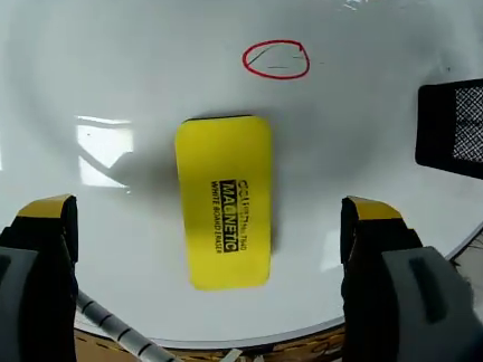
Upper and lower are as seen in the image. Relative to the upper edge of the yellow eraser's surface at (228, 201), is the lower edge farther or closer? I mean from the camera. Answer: farther
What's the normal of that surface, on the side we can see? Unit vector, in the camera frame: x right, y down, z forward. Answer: [0.13, 0.26, -0.96]
